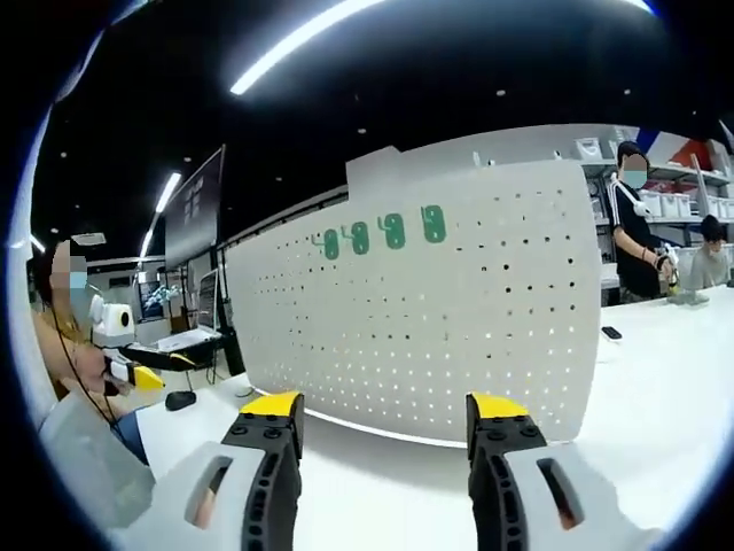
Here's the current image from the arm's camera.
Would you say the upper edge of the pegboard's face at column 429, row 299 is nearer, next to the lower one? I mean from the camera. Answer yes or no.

yes

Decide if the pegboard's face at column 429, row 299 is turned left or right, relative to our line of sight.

left

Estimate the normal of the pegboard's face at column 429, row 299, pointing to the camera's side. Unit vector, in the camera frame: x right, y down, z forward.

x=-0.52, y=0.08, z=-0.85

